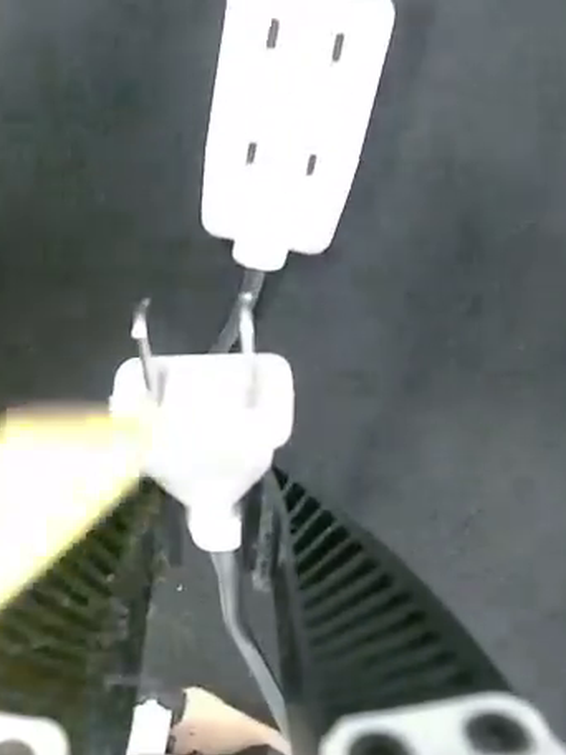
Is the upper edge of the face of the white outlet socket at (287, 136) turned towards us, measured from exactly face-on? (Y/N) Y
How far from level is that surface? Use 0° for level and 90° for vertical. 2 degrees
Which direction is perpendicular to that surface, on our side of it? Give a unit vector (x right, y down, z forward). [-0.03, 0.53, -0.85]
